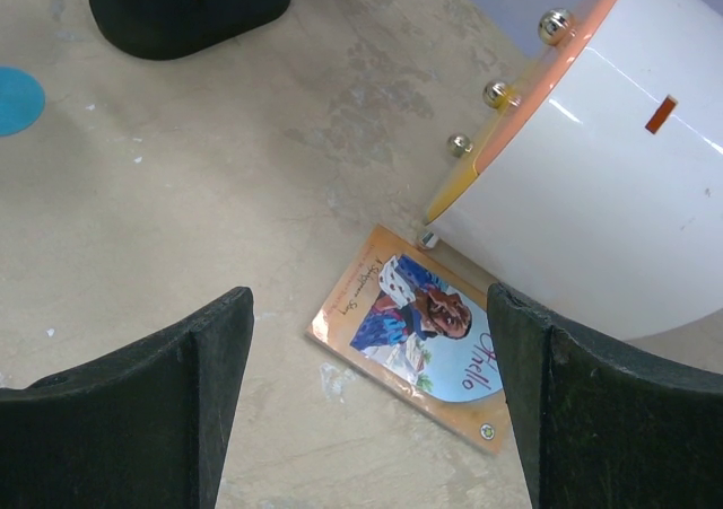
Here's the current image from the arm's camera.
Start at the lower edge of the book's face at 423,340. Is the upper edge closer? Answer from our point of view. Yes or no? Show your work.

Normal (right, down, forward): [0.24, -0.35, -0.91]
Result: No

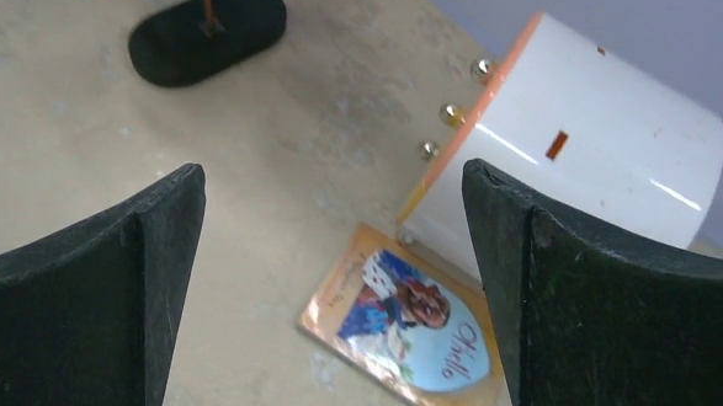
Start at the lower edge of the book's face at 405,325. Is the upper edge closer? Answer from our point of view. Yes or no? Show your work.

Normal (right, down, forward): [0.20, -0.40, -0.89]
Result: No

